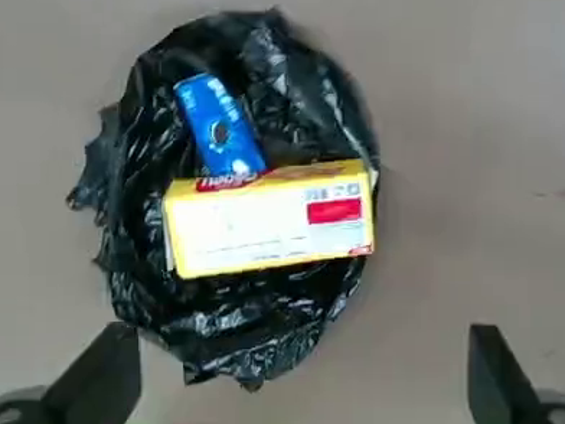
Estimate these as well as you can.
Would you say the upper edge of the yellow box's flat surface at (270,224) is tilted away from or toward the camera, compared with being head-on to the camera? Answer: toward
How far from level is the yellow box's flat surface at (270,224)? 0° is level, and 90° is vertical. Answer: 9°
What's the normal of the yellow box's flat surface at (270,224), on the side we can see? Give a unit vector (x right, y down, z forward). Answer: (0.00, 0.47, -0.88)
